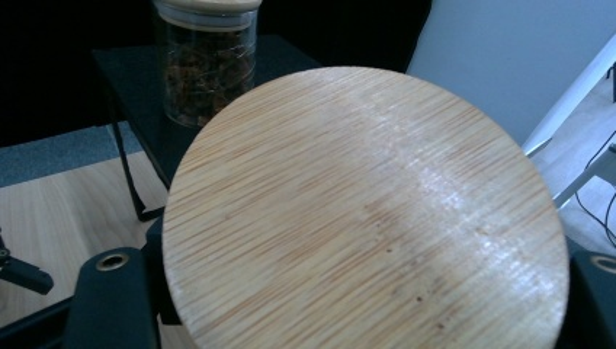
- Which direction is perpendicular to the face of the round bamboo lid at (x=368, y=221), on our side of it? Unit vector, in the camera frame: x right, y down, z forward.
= (0.03, -0.52, -0.85)
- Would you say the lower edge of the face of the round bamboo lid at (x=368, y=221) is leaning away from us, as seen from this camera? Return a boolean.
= false
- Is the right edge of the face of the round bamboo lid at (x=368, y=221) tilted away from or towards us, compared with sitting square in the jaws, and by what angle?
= 1 degree away from us
